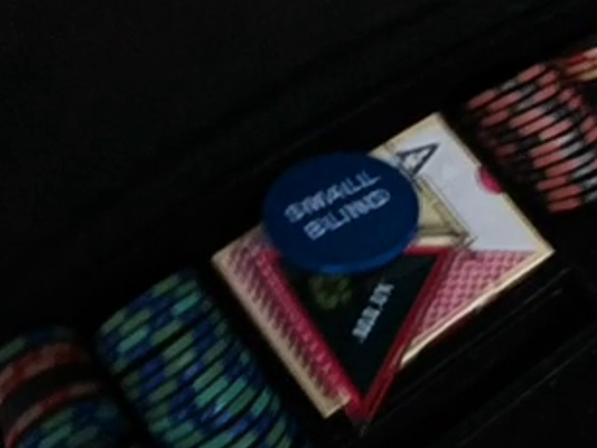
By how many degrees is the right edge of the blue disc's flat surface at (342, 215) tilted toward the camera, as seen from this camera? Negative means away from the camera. 1
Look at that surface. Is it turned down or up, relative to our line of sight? Up
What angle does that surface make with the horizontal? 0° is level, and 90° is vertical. 17 degrees
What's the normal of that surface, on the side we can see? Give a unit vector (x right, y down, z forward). [-0.07, -0.65, -0.76]
